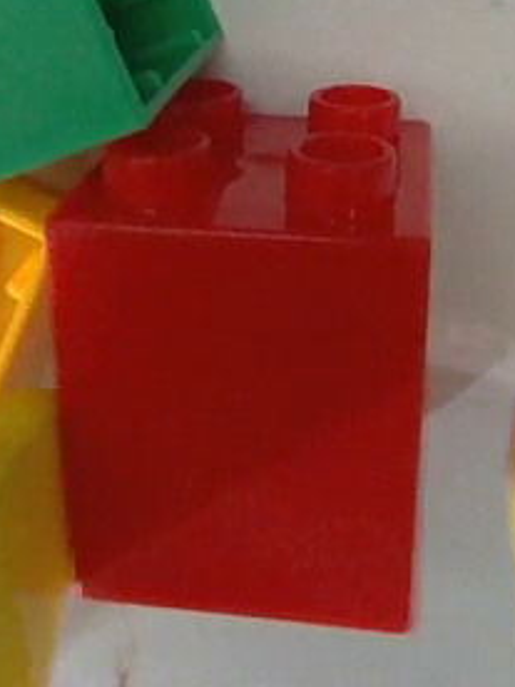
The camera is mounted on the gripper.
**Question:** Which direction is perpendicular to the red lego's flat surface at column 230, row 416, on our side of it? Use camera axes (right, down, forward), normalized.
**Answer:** x=-0.09, y=0.51, z=-0.86

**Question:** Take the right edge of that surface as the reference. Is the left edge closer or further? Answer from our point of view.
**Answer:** further

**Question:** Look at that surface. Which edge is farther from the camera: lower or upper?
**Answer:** lower

